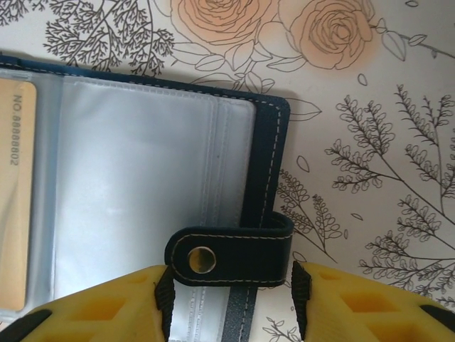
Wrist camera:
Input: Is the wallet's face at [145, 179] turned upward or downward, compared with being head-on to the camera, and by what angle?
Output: 10° down
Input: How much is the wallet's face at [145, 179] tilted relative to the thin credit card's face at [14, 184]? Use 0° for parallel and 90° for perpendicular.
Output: 1°
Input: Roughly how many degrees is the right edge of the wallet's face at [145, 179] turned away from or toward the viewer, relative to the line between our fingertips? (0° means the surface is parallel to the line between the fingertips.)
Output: 0°
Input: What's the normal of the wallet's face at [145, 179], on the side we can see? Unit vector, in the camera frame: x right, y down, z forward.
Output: (0.00, 0.14, -0.99)
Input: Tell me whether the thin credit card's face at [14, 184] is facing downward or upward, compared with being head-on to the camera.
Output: down
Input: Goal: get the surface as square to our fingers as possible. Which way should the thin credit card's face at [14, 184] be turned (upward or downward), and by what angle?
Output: turn it 18° down
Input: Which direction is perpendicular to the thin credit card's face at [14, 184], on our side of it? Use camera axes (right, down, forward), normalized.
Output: (0.00, 0.13, -0.99)
